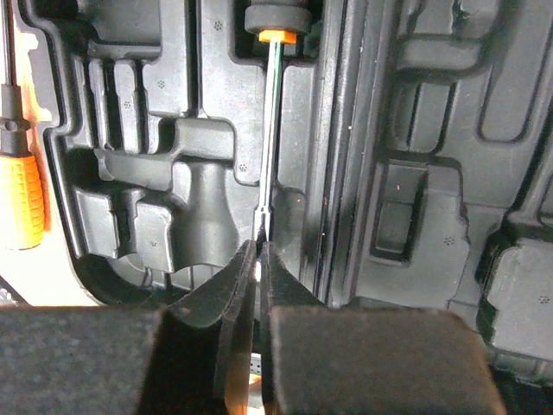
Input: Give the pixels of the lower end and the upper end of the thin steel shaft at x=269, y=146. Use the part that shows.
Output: x=261, y=242 and x=277, y=41
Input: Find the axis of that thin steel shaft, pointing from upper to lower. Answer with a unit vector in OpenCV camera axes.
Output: [-0.09, 0.94, 0.32]
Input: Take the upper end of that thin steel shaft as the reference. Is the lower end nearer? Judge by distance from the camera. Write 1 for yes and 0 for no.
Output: 0
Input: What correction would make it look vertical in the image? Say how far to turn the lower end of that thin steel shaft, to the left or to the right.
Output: Turn it to the right by 5°
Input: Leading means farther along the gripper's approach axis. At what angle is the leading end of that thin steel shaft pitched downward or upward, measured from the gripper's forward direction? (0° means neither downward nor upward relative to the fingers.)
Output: Upward by 59°
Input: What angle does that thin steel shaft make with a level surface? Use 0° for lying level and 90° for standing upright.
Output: 3°
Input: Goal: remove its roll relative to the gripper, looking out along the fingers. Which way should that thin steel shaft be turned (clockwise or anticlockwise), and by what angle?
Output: Turn it anticlockwise by 6°
